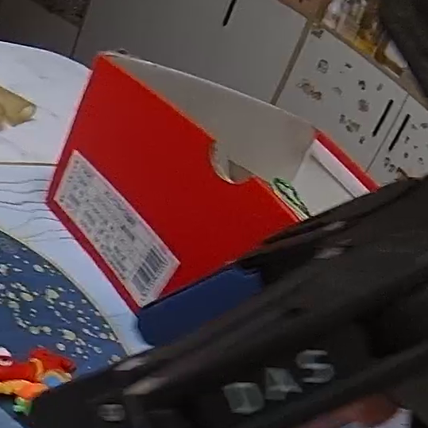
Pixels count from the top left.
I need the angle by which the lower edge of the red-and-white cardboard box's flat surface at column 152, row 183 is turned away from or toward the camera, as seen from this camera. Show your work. Normal (right, down, forward): [-0.58, -0.02, -0.81]
Result: 2° toward
